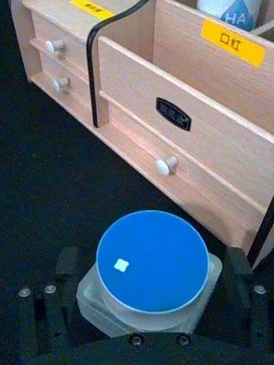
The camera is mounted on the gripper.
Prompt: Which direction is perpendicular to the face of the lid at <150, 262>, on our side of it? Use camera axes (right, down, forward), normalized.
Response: (0.01, -0.62, -0.78)

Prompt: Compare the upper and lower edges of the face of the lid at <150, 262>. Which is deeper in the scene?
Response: Upper

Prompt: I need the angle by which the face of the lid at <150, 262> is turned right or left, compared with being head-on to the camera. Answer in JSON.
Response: {"direction": "right", "degrees": 3}

